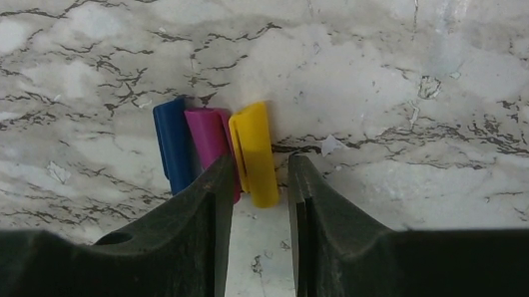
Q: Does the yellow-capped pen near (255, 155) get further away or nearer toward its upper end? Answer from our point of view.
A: Nearer.
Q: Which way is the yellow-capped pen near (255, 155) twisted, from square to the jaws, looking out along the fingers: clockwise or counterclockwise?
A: Counterclockwise.
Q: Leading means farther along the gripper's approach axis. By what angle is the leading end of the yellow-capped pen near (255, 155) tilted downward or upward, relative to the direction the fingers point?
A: 54° upward.
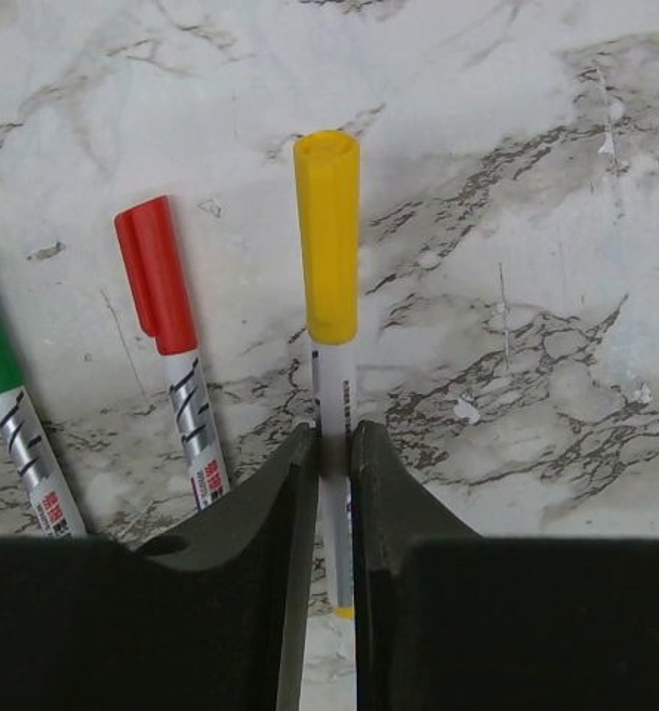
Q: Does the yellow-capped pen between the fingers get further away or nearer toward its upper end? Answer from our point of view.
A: Nearer.
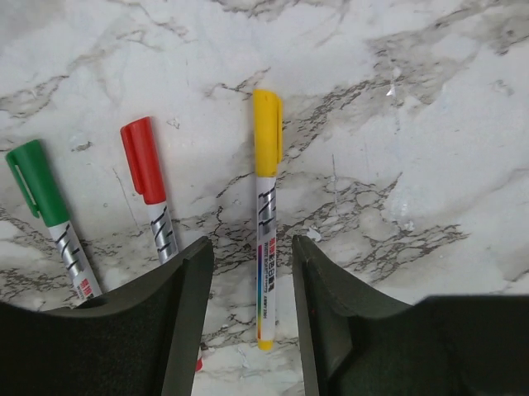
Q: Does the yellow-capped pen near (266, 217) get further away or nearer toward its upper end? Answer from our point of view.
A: Nearer.
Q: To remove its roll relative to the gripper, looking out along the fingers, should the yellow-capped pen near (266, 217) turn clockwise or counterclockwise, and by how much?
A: Turn it 1° counterclockwise.
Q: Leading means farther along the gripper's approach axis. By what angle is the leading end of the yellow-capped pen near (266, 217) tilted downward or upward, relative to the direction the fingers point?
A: 53° upward.
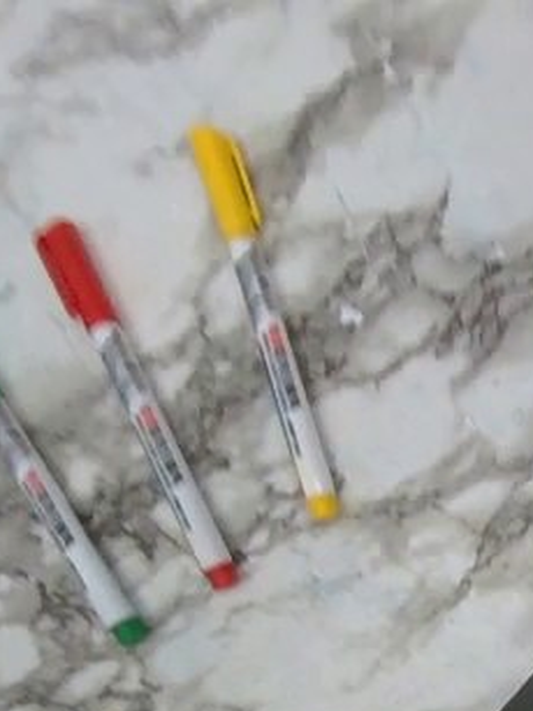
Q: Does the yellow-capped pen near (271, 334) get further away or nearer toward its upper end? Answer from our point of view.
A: Further away.
